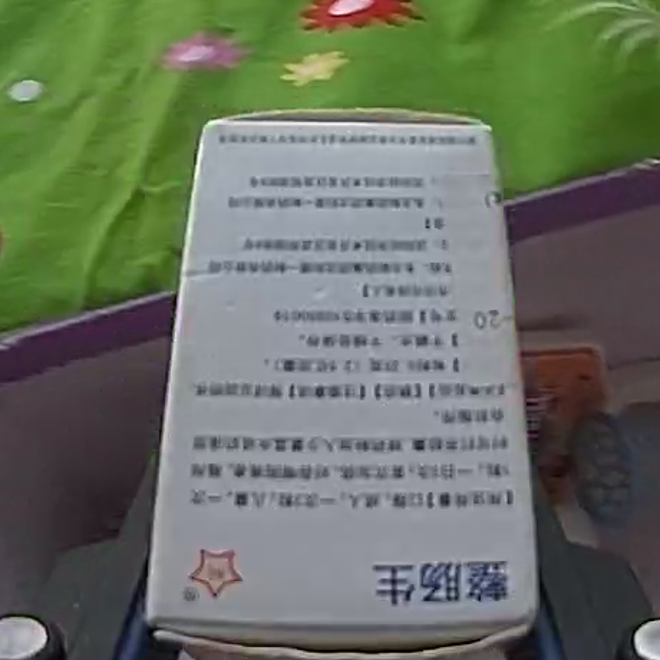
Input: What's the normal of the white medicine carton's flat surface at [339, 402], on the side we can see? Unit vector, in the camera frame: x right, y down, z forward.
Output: [-0.02, -0.48, -0.88]
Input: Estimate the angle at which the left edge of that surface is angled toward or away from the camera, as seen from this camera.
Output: 1 degree away
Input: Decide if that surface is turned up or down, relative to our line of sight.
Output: up
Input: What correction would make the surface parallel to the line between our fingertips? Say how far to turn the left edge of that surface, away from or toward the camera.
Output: turn it 1 degree toward the camera
